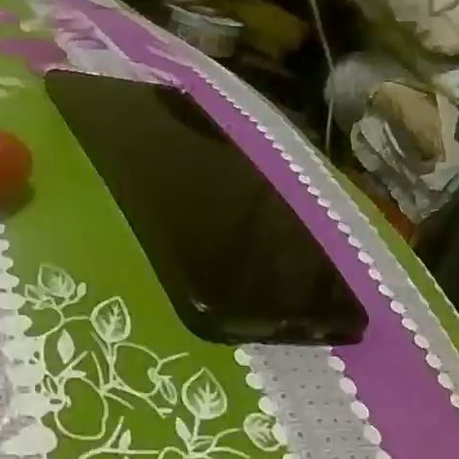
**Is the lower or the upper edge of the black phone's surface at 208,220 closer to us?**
Lower

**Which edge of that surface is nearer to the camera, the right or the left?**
Left

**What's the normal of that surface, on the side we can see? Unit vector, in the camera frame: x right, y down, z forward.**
[0.38, -0.79, -0.49]

